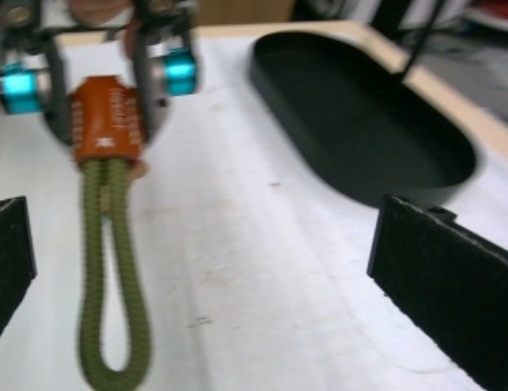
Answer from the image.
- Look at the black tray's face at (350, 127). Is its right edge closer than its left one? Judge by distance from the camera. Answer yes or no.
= no
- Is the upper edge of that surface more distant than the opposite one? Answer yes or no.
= yes
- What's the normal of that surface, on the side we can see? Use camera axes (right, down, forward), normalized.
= x=0.19, y=-0.68, z=-0.71
